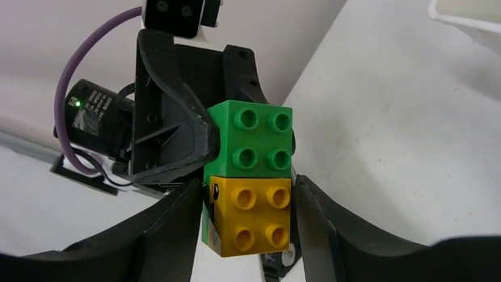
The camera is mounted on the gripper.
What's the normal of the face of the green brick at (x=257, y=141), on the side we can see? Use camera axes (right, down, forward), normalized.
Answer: x=0.35, y=-0.01, z=-0.94
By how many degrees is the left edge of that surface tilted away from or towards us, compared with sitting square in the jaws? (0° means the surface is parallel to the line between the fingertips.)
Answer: 23 degrees towards us.
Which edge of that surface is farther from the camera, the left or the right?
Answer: The right edge.
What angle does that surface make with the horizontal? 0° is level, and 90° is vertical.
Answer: 89 degrees.
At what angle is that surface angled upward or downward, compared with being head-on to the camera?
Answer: 1 degree upward.
